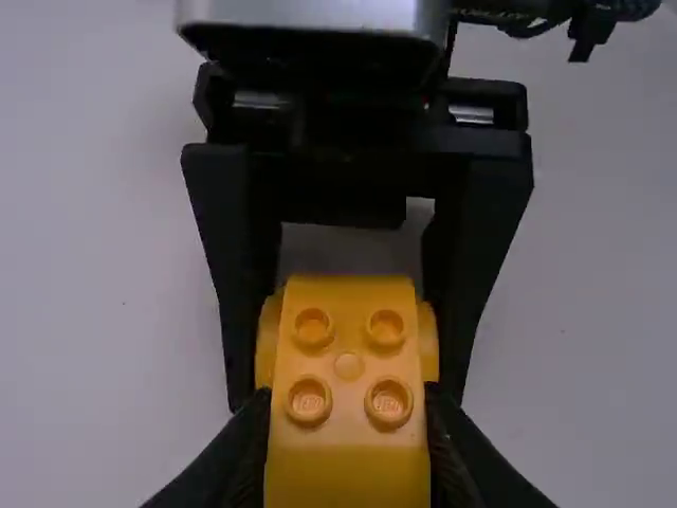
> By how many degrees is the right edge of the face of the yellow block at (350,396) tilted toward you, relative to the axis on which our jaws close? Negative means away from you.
0
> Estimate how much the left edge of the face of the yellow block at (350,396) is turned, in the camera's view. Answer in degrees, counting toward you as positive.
0
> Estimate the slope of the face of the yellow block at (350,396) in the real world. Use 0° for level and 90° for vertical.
3 deg
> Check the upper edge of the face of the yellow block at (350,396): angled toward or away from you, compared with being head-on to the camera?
Away
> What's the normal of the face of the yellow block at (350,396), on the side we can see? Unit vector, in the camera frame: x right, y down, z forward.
x=-0.02, y=-0.63, z=-0.78
